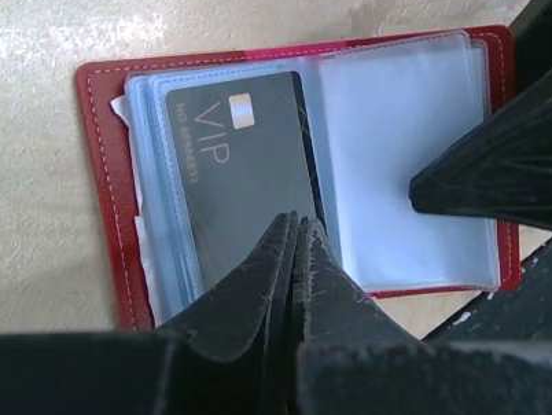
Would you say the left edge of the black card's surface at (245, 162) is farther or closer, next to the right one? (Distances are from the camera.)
closer
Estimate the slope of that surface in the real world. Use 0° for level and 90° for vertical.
0°
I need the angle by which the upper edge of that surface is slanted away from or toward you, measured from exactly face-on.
3° toward
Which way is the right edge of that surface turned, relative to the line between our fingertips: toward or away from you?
away
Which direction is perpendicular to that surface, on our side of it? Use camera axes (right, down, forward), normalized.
[0.55, 0.10, -0.83]
